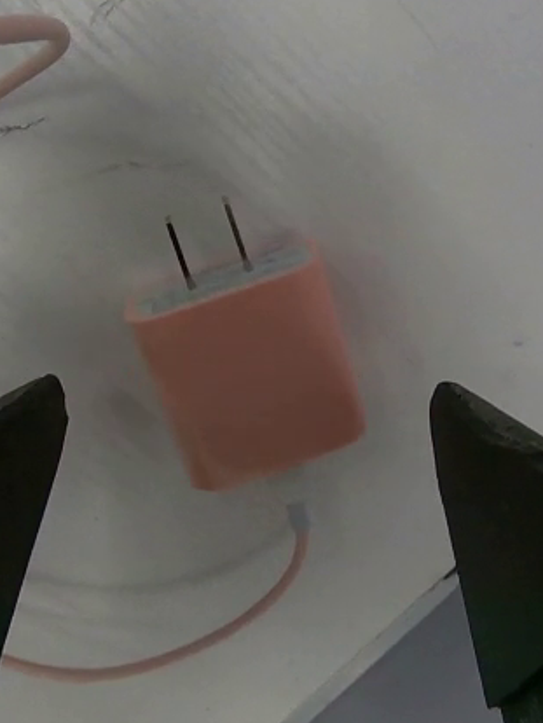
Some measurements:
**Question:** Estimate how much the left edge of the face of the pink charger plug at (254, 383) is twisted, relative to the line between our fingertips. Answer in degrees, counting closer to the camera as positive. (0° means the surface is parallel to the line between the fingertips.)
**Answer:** 8

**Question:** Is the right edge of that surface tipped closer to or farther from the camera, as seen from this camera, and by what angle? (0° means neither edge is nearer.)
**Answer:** farther by 7°

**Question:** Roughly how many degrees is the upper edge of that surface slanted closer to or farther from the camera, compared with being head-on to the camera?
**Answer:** closer by 24°

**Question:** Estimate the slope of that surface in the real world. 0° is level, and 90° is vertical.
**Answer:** 1°

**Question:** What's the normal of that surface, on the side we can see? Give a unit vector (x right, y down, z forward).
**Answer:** x=0.14, y=0.37, z=-0.92

